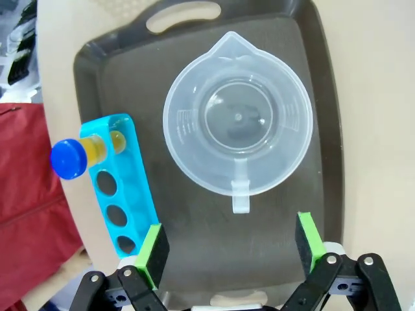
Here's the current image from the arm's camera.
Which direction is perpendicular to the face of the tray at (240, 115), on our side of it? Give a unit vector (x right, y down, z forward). (-0.14, 0.21, -0.97)
